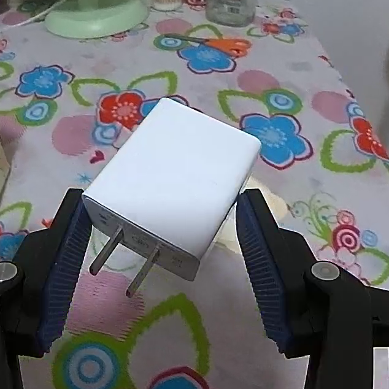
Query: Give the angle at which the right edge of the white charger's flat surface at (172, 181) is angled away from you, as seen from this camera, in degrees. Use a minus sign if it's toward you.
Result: 2
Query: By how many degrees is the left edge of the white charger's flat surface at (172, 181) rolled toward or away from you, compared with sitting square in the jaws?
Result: 0 degrees
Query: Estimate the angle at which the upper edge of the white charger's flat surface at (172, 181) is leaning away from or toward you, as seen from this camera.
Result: Away by 28 degrees
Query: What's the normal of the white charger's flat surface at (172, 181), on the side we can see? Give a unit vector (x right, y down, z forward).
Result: [0.08, -0.43, -0.90]
